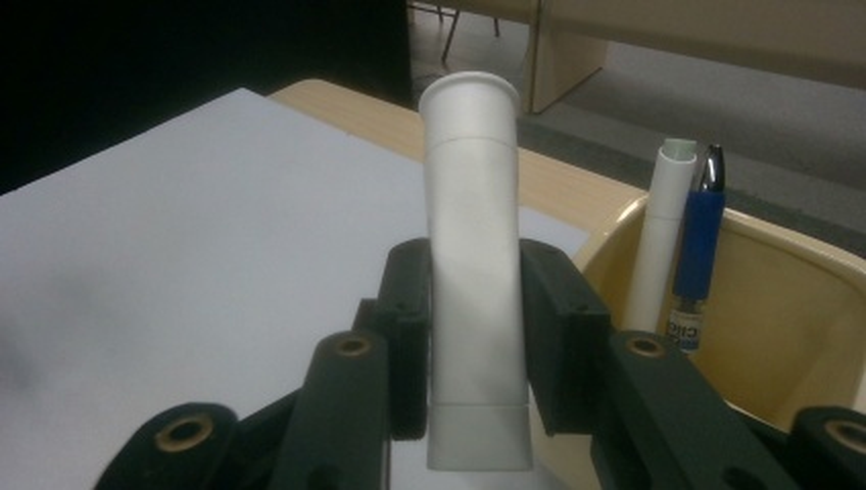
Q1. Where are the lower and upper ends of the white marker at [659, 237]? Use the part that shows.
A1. [638, 331] and [680, 140]

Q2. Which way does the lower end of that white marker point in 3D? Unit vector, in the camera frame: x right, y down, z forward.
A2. x=-0.10, y=0.97, z=0.21

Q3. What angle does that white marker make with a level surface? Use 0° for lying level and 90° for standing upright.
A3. 57 deg.

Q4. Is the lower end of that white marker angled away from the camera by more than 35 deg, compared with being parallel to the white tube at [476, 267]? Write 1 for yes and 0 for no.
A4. 0

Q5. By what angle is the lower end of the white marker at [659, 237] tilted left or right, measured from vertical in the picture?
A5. Left by 12 deg.

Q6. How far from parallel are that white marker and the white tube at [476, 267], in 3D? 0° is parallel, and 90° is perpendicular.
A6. 32 deg.

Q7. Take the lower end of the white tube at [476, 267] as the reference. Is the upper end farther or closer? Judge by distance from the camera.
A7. Farther.

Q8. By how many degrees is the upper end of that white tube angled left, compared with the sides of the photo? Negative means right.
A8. 2

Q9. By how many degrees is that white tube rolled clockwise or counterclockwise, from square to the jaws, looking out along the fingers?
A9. 0 deg.

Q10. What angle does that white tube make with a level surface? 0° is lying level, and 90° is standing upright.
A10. 26 deg.

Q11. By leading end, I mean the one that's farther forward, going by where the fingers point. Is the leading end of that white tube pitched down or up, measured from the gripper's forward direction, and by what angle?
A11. Up by 53 deg.

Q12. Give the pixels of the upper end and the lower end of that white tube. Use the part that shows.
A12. [470, 71] and [482, 471]

